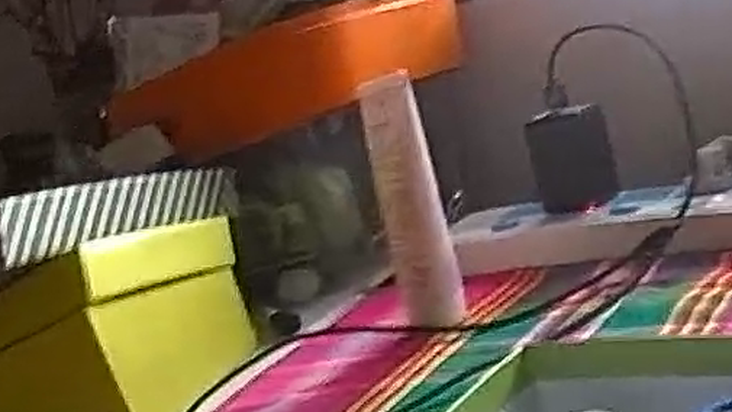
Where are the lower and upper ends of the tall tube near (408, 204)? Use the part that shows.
(438, 333) and (382, 75)

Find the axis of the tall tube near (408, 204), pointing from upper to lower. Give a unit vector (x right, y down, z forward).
(0.26, 0.96, 0.07)

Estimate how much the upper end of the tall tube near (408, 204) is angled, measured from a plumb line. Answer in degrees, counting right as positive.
3

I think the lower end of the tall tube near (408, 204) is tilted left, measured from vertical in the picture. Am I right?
No.

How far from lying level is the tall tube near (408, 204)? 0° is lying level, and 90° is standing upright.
85 deg.

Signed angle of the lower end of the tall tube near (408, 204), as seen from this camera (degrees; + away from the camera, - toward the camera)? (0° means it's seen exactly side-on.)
5

